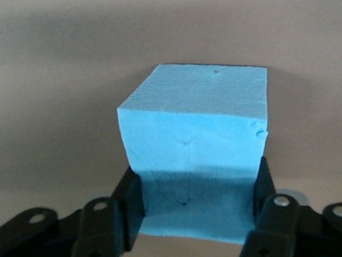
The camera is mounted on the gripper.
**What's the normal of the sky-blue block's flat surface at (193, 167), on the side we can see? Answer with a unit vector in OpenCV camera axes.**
x=-0.25, y=0.52, z=-0.82

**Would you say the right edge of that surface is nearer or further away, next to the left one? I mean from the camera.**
Nearer.

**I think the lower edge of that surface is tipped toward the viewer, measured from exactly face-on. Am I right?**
No.

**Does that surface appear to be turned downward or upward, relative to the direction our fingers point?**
Down.

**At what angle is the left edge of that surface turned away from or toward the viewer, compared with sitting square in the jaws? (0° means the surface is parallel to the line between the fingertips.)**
Away by 7 deg.

